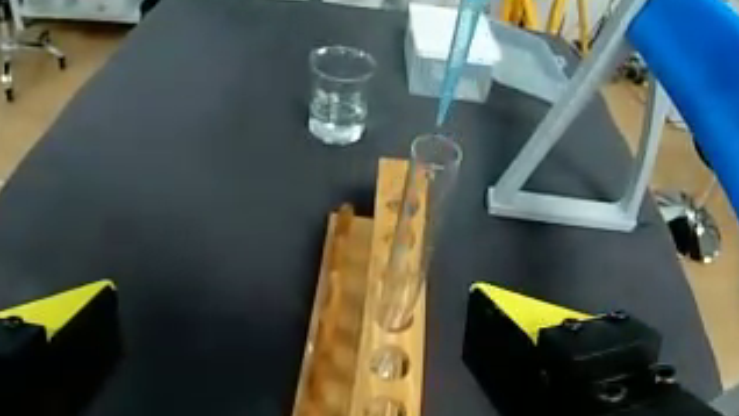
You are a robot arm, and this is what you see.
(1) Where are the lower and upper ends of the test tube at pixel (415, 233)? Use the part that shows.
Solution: (387, 330) and (438, 133)
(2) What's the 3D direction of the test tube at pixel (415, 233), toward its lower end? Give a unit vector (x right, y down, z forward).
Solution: [-0.09, 0.68, 0.73]
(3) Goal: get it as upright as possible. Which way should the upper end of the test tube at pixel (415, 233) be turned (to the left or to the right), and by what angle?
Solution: turn it right by 2°
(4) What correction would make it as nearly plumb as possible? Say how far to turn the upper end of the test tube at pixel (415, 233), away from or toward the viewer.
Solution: 0°
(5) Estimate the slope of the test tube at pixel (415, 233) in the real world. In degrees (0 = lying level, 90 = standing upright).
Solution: 88°
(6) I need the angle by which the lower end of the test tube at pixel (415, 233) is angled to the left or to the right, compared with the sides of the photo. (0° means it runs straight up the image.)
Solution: left by 15°
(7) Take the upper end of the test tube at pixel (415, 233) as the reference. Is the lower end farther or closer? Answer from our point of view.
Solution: farther
